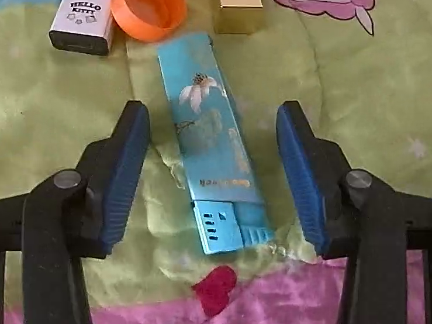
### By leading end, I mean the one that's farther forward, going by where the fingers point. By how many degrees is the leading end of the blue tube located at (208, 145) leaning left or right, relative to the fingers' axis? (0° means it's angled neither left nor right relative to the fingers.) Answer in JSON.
{"direction": "left", "degrees": 17}

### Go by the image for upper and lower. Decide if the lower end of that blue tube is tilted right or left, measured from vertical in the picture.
right

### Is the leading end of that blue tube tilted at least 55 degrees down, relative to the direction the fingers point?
no

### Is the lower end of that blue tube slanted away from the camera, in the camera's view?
no

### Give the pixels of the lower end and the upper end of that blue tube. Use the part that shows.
(238, 251) and (181, 36)

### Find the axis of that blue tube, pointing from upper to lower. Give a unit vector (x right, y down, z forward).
x=0.24, y=0.93, z=-0.26

